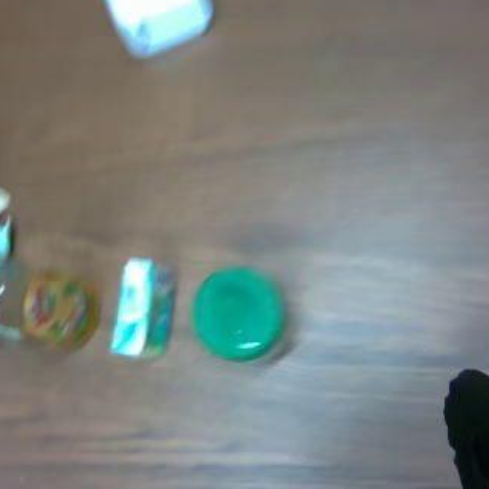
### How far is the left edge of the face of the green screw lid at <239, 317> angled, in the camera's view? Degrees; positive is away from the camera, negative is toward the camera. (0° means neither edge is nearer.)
10

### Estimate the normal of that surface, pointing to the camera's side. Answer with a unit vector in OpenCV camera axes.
[-0.16, -0.21, -0.96]

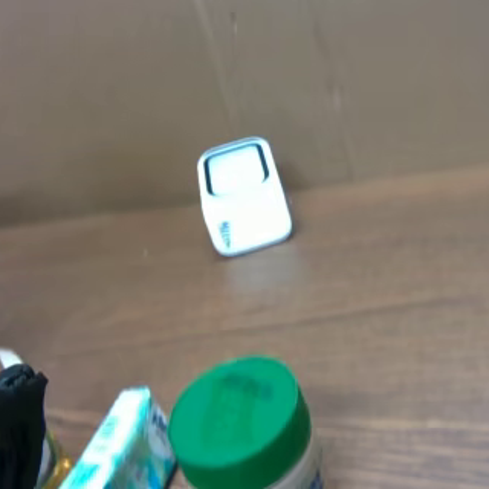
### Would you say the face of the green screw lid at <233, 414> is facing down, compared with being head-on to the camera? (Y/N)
N

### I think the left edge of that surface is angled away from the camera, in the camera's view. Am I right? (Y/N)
Y

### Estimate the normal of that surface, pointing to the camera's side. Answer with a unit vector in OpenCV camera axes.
[-0.30, -0.84, -0.45]

